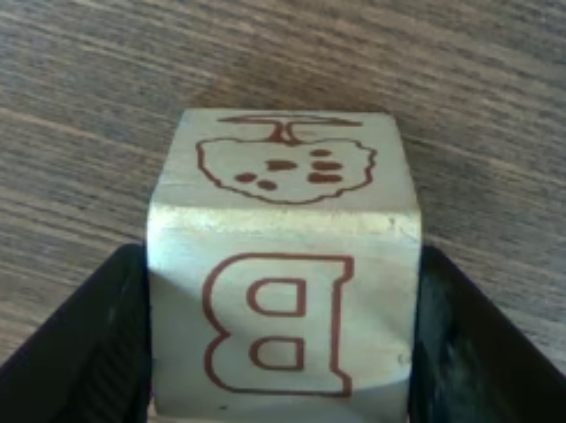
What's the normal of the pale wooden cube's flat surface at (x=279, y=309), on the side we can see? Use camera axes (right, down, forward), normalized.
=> (-0.02, 0.46, -0.89)
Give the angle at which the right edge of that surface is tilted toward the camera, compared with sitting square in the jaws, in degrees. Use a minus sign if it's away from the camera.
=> 1
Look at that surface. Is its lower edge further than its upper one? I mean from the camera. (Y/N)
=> Y
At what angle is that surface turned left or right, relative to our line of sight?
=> 1 deg left
